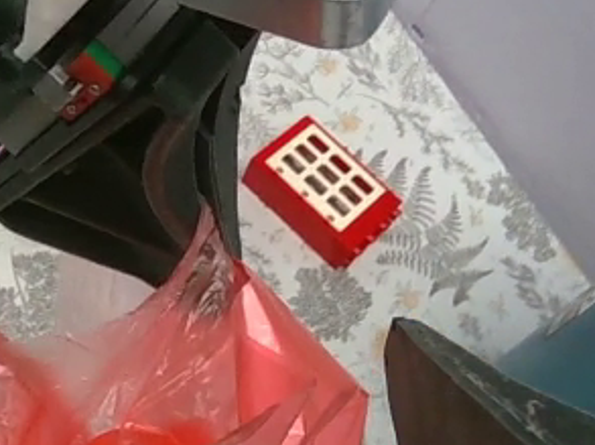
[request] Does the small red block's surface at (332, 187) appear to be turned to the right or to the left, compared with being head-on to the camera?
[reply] to the right
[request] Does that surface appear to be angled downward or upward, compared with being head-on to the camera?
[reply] upward
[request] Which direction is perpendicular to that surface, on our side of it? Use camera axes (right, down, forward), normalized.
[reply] x=0.31, y=-0.47, z=-0.83
